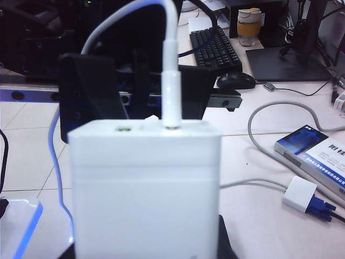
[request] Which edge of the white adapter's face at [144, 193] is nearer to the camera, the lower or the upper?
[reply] the upper edge
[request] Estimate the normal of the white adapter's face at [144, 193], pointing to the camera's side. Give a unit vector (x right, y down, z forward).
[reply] [0.04, 0.17, -0.98]
